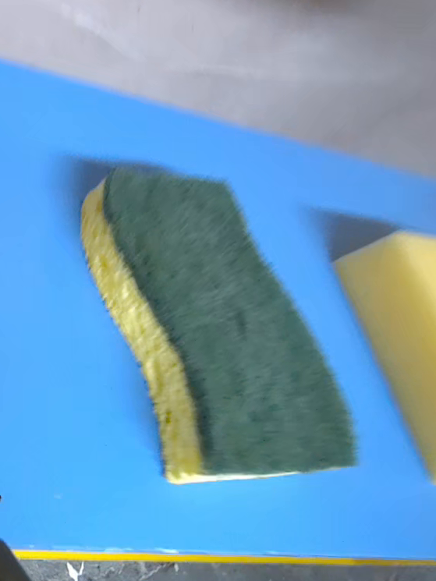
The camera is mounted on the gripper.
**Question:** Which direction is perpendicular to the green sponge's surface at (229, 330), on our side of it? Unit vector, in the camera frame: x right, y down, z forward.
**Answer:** x=0.71, y=-0.40, z=-0.58

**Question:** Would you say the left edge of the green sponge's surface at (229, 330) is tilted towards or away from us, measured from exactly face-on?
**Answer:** towards us

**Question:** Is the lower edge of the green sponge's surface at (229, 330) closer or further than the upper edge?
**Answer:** closer

